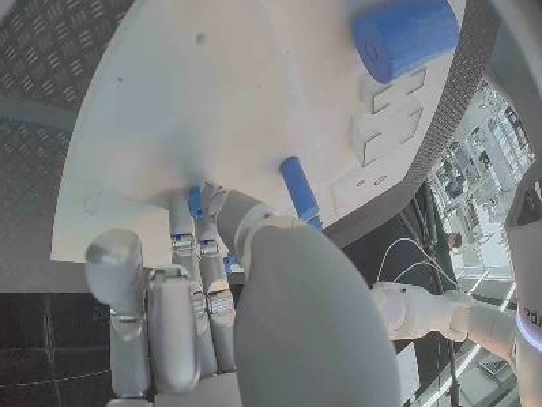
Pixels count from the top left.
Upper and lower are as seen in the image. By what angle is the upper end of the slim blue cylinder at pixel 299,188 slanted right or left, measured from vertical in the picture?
23 degrees left
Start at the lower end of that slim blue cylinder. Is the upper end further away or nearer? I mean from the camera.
Further away
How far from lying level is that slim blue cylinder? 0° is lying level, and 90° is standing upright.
87 degrees
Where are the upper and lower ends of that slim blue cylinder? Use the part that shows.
286,159 and 311,218
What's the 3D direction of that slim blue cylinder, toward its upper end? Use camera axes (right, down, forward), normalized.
[-0.36, -0.81, 0.46]
